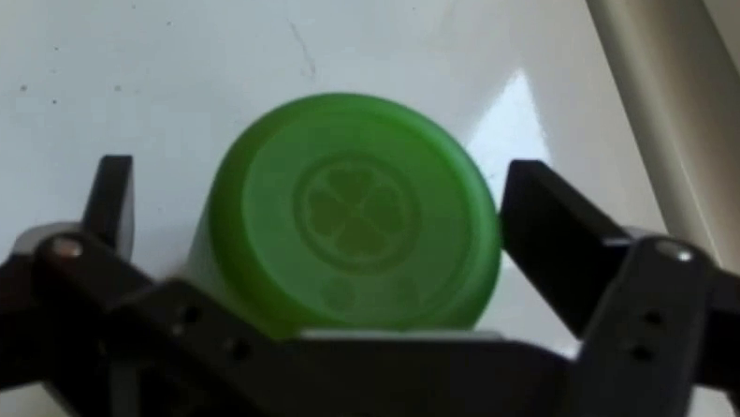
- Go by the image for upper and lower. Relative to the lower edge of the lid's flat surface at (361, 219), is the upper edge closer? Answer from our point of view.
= no
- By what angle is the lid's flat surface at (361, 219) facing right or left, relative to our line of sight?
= right by 12 degrees
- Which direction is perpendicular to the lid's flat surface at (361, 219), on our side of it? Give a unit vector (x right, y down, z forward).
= (0.21, -0.35, -0.91)
